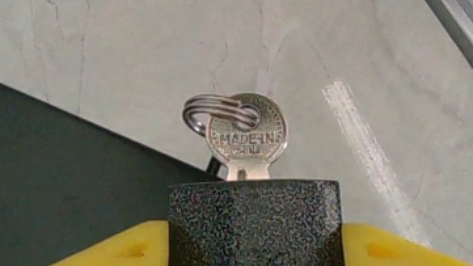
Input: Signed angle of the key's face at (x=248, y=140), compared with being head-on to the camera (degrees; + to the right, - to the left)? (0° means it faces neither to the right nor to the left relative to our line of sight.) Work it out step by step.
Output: Normal (right, down, forward): [-0.10, -0.35, -0.93]
Result: -5
